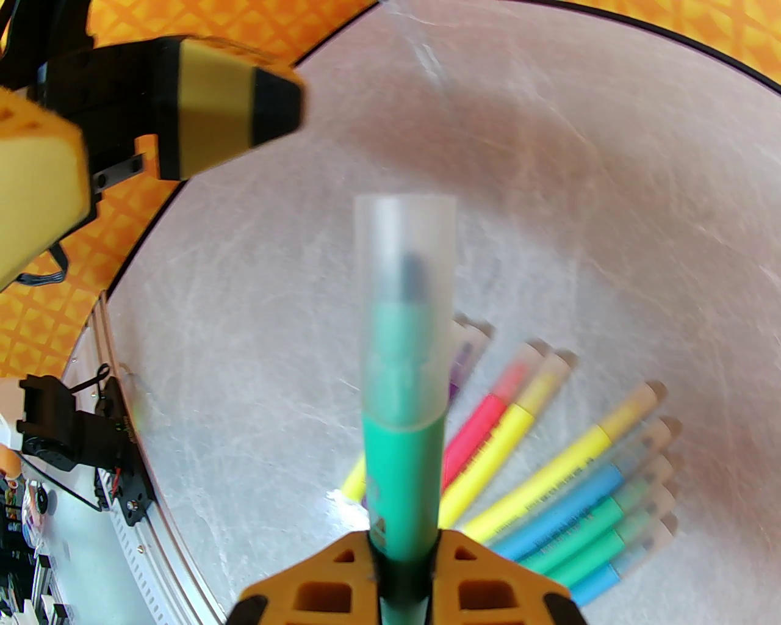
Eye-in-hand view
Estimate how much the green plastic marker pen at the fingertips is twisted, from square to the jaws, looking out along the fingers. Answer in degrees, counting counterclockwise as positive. -1
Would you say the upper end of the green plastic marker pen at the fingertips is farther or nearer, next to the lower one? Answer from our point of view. Nearer
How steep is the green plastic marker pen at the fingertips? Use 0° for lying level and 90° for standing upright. 34°
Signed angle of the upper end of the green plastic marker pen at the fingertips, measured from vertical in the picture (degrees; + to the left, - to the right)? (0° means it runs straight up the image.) -2
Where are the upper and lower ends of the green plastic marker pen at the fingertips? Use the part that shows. <409, 195> and <397, 624>
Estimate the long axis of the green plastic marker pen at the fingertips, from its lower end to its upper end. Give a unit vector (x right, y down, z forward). [0.01, -0.97, -0.24]
